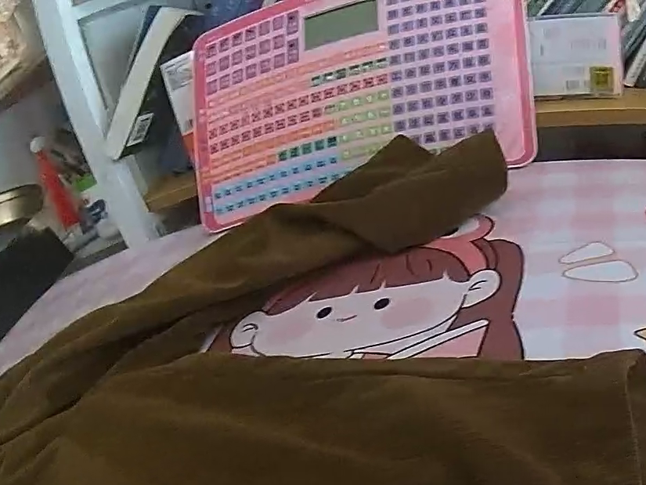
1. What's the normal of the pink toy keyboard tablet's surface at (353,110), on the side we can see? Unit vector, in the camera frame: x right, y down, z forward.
[-0.42, 0.03, -0.91]
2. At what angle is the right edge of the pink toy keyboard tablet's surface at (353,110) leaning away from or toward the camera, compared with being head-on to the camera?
toward by 23°
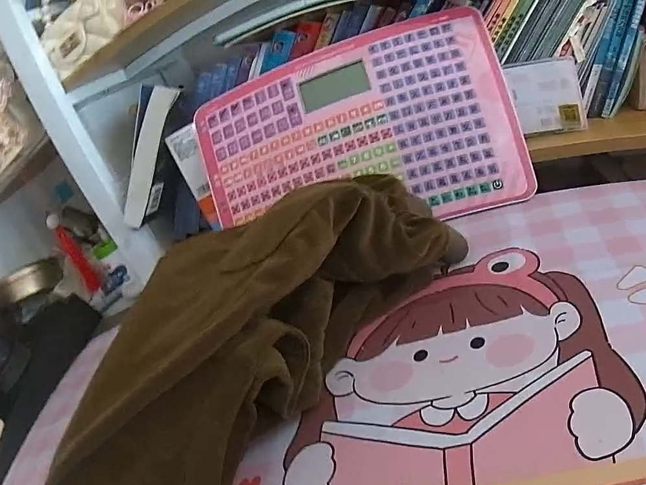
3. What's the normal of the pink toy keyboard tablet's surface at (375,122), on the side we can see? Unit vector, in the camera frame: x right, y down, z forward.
[-0.32, 0.02, -0.95]
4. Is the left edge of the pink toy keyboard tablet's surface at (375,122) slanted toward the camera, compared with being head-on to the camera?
no
